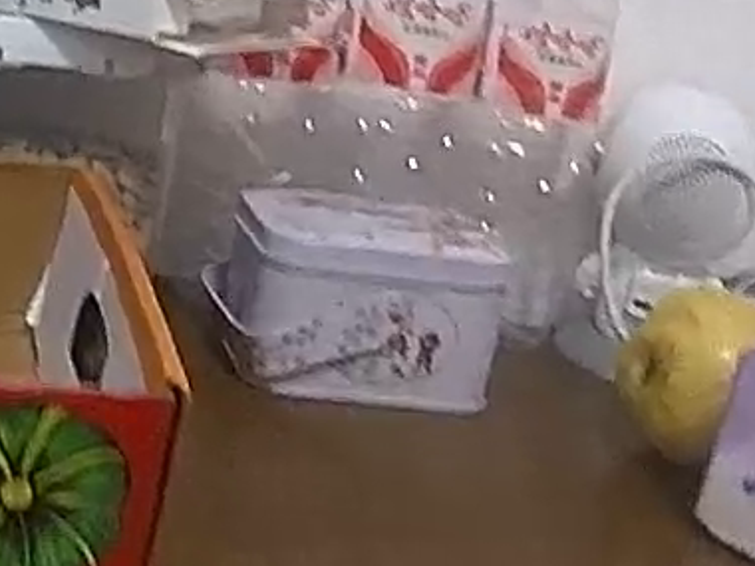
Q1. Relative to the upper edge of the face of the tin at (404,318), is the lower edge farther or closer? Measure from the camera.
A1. farther

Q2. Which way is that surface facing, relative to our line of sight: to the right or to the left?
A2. right

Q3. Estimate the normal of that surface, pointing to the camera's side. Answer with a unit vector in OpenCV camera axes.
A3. x=0.31, y=0.27, z=-0.91

